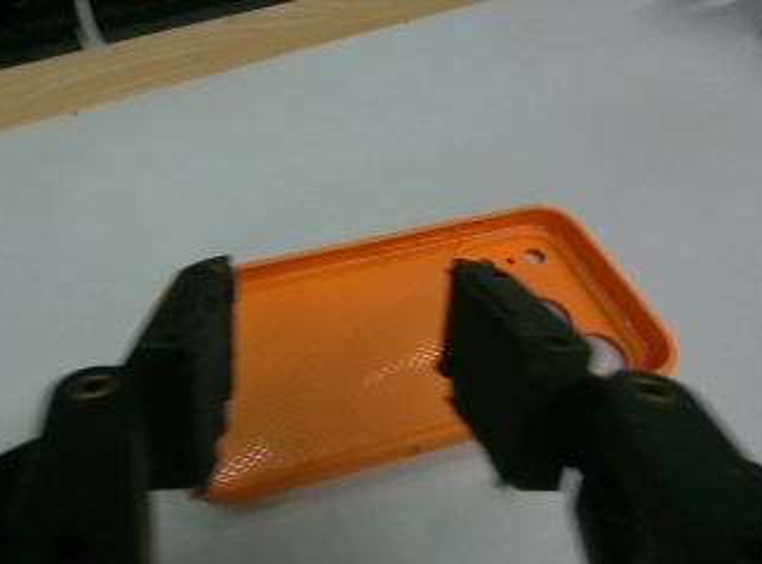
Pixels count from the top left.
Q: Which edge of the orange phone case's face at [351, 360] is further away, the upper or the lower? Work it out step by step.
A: Normal (right, down, forward): [0.13, -0.59, -0.79]
Result: Upper.
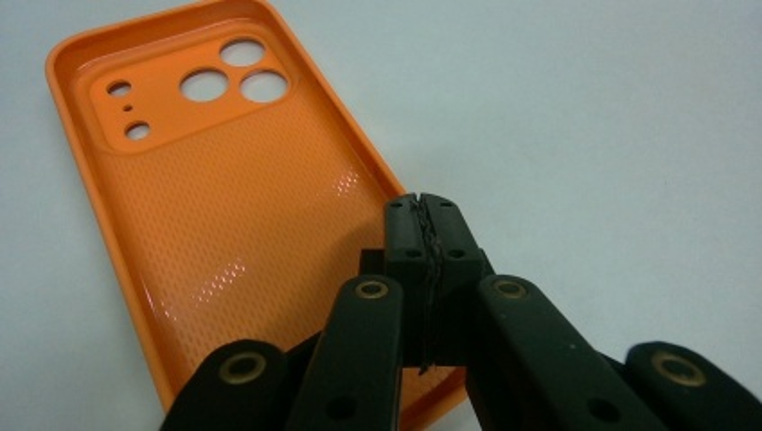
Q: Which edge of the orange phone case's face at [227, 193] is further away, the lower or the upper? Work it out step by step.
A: Normal (right, down, forward): [0.09, -0.47, -0.88]
Result: Upper.
